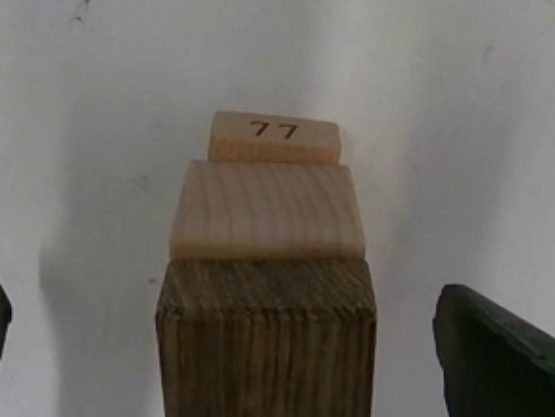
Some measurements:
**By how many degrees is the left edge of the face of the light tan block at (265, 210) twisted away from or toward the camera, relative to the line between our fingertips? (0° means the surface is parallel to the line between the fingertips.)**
0 deg

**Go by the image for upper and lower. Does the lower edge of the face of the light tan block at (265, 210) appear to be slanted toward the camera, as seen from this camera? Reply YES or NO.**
YES

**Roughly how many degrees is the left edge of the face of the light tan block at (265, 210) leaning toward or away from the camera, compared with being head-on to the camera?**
toward the camera by 2 deg

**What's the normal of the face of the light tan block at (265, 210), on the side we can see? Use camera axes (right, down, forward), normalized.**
x=0.02, y=-0.89, z=-0.46

